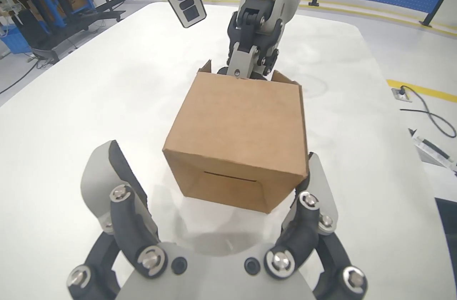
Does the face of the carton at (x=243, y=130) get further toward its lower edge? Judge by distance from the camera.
no
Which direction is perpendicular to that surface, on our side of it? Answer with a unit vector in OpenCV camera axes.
x=0.05, y=-0.55, z=-0.83
